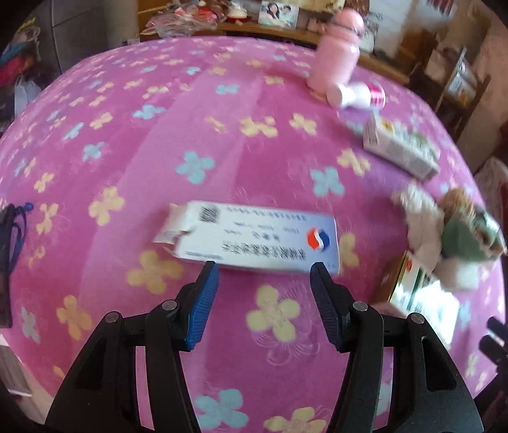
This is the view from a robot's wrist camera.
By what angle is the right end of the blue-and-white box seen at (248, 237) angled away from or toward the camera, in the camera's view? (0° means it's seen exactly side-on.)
2 deg away from the camera

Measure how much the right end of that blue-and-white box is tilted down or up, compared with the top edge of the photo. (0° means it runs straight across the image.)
5 deg down

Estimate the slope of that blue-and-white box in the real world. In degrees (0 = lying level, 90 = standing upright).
0 deg

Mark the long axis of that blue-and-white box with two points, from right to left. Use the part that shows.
(341, 243) and (155, 227)

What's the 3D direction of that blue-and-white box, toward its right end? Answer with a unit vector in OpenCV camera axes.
x=0.99, y=0.09, z=0.05

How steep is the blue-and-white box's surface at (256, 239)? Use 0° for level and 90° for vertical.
1 deg

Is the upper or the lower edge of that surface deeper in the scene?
the upper edge

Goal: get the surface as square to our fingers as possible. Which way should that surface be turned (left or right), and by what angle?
turn it 10 deg left

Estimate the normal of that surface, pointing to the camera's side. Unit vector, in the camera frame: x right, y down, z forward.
x=0.10, y=-0.49, z=-0.86

